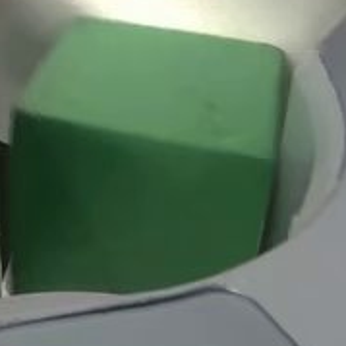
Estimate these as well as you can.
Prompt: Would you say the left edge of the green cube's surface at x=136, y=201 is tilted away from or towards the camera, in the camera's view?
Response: Away

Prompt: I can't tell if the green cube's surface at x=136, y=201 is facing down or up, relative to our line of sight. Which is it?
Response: Down

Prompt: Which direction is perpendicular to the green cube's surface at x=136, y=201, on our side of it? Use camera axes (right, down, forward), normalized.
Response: [-0.16, 0.43, -0.89]

